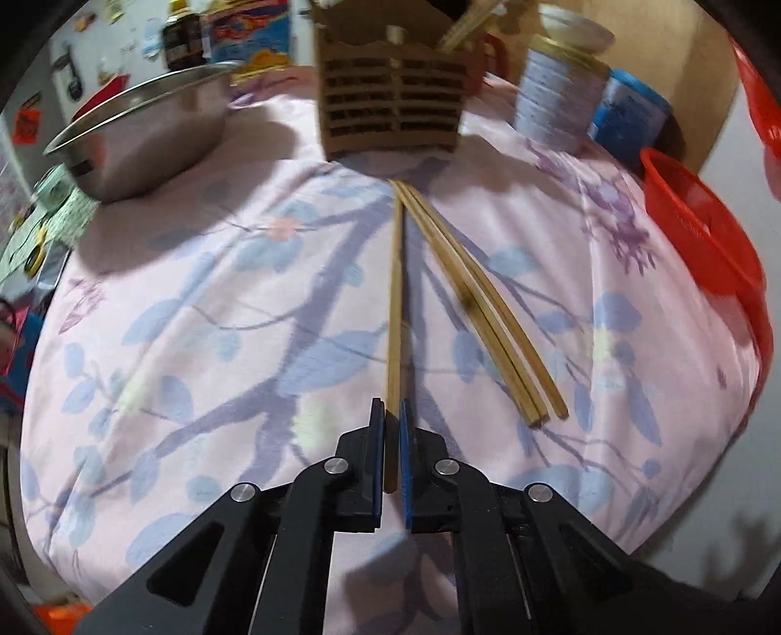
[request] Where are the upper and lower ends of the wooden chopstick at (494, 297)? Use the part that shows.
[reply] (408, 185) and (567, 418)
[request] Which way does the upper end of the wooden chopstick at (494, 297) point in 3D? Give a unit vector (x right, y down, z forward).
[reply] [-0.37, -0.78, 0.50]
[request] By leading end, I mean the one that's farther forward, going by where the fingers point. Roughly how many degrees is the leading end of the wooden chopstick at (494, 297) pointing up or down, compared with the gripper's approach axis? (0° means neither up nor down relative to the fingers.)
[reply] up by 45 degrees
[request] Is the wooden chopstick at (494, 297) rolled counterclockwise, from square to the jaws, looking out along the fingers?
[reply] yep
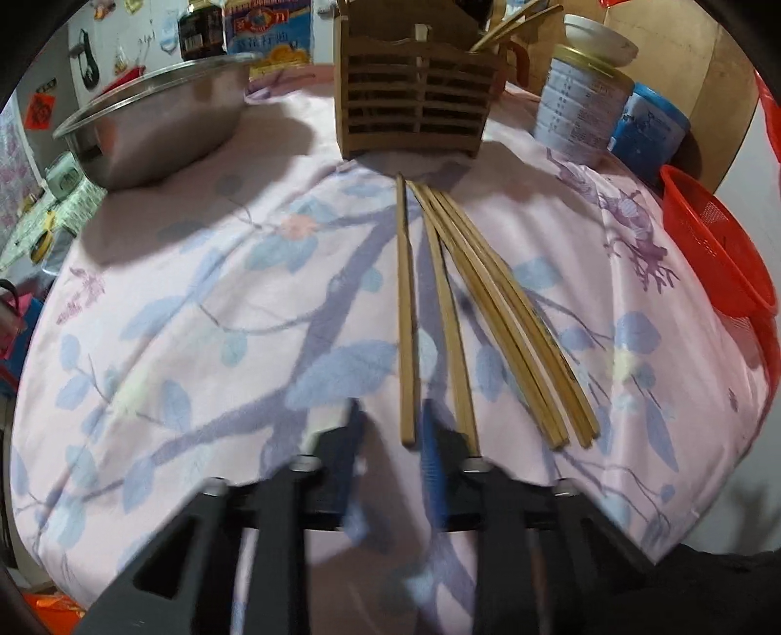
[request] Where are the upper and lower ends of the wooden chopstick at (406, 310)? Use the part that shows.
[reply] (400, 173) and (410, 447)
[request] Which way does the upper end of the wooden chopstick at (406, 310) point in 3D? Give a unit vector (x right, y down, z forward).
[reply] [0.00, -0.83, 0.55]
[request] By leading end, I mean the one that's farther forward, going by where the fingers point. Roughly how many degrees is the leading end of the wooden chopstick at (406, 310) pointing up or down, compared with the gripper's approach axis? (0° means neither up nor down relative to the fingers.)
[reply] up by 44 degrees
